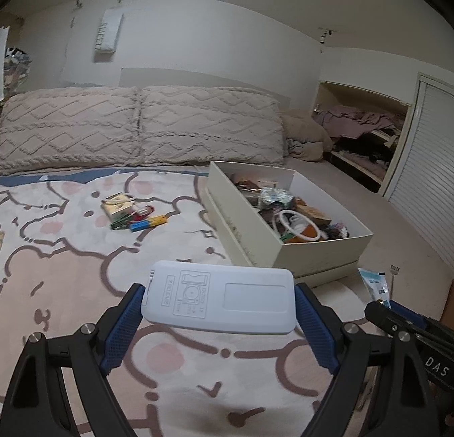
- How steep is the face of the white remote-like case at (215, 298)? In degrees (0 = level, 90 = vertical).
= 21 deg
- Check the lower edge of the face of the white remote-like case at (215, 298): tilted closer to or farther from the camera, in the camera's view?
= closer to the camera
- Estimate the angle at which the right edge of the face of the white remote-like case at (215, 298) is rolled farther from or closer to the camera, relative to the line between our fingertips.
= closer to the camera by 1 deg
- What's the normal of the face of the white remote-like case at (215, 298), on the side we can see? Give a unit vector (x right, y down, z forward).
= [0.03, -0.61, -0.79]
